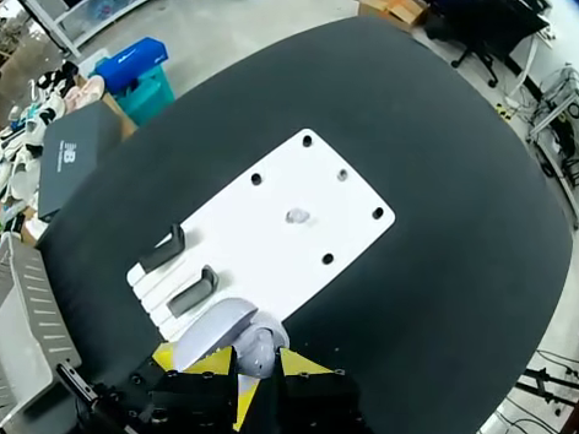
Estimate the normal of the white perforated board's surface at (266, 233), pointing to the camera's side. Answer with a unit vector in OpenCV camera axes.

(0.00, -0.28, -0.96)

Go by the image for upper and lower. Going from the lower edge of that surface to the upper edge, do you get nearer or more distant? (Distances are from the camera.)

More distant.

